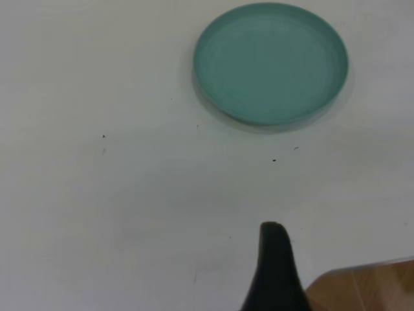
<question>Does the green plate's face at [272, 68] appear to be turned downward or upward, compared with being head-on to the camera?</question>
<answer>up</answer>
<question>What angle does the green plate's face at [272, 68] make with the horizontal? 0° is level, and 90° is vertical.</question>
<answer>0 deg</answer>
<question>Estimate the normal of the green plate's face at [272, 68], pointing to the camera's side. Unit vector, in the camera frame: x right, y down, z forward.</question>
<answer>[-0.03, -0.46, -0.89]</answer>
